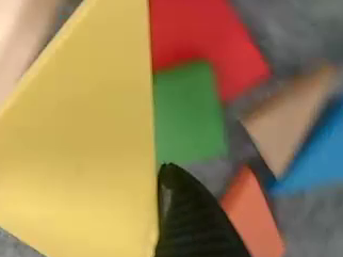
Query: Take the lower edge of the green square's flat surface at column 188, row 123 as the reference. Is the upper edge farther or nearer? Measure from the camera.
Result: nearer
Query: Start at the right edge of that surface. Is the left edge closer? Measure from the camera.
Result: yes
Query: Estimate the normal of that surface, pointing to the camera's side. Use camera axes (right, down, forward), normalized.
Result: x=0.28, y=0.51, z=-0.81
